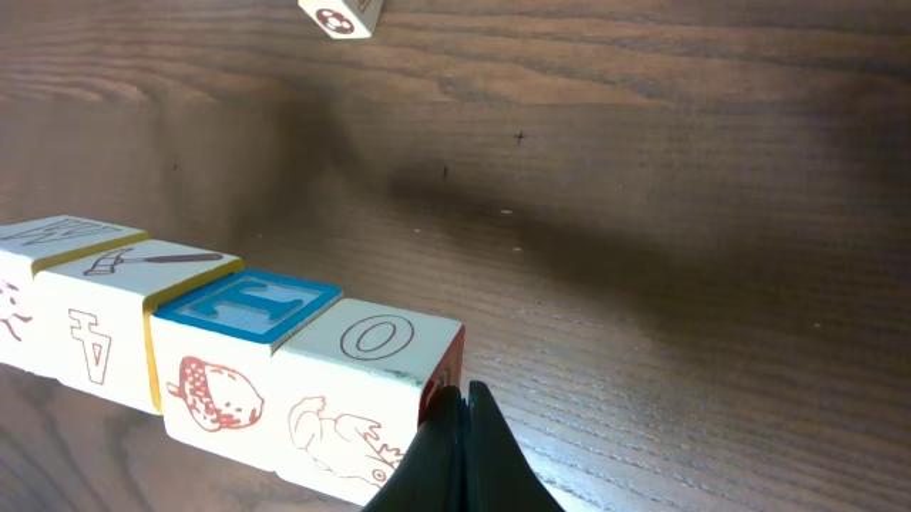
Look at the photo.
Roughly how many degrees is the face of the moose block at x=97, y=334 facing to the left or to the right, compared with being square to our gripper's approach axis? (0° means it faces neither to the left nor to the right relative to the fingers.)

19 deg to the left

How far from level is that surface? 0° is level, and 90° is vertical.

20 deg

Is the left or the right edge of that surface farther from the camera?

The left edge

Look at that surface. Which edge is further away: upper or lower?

The lower edge

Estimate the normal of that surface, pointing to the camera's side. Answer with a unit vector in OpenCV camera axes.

[-0.31, 0.11, -0.94]

